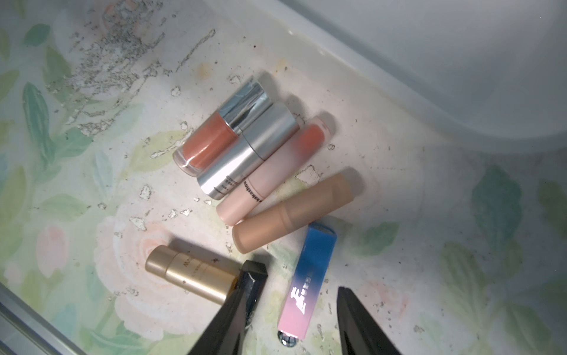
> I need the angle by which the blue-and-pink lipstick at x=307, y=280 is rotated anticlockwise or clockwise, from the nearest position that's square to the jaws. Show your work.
Ends: upper x=325, y=225; lower x=286, y=346
Axis, lower to upper (right, down, forward): (0.31, -0.95, -0.06)
Fingers: (0.02, -0.42, 0.91)
Result: 19° clockwise
